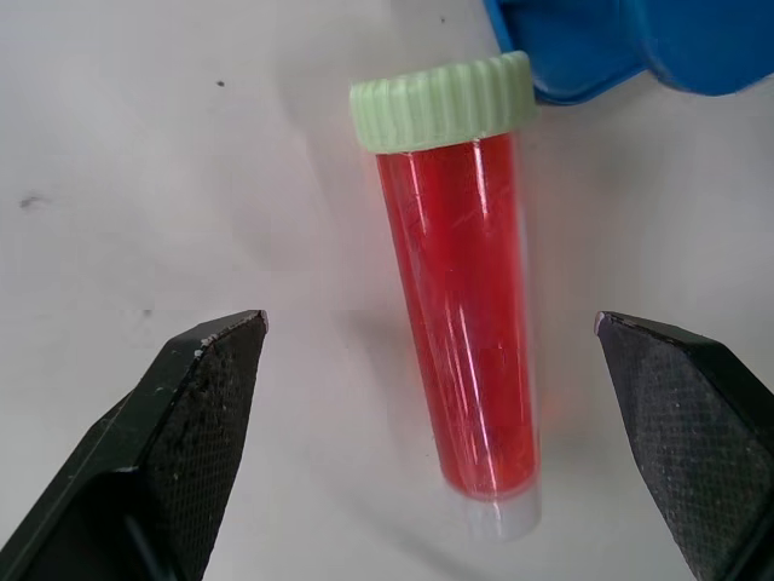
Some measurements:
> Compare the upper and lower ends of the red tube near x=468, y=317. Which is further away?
The lower end.
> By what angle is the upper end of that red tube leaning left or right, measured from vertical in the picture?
7 deg left.
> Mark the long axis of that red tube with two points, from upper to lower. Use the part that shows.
x=447, y=142 and x=490, y=500
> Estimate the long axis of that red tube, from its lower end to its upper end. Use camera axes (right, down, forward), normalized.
x=-0.18, y=-0.90, z=-0.40
